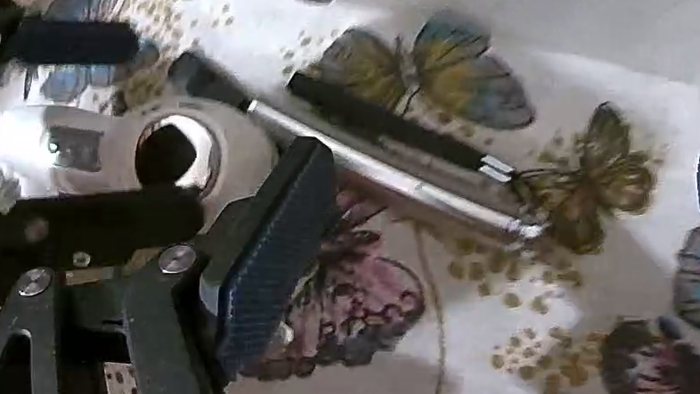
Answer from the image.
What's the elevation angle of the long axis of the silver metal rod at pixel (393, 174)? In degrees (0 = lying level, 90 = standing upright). 7°
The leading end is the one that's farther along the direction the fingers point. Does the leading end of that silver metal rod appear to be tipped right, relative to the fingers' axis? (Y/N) N
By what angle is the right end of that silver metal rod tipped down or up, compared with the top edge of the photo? 27° down
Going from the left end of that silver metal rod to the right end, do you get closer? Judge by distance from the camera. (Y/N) Y
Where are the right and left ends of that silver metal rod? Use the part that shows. (540, 242) and (252, 95)
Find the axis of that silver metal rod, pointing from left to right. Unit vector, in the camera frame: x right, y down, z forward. x=0.83, y=0.45, z=-0.34
